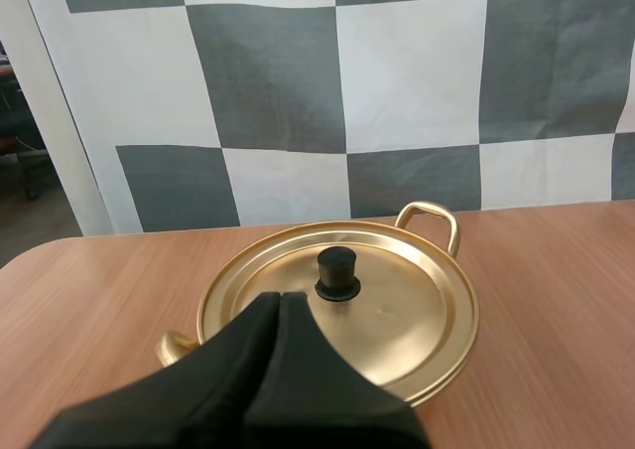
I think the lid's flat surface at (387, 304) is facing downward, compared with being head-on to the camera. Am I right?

no

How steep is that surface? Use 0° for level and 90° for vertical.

4 degrees

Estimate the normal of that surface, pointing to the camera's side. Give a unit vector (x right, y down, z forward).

x=-0.03, y=-0.88, z=-0.48

